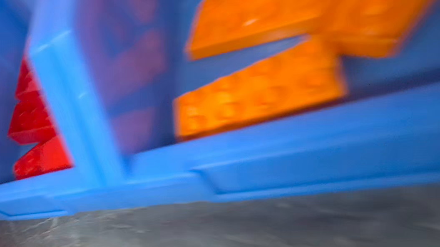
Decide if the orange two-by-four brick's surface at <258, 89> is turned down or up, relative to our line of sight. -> up
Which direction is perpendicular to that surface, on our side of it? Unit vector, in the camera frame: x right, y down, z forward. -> x=-0.19, y=-0.53, z=-0.83
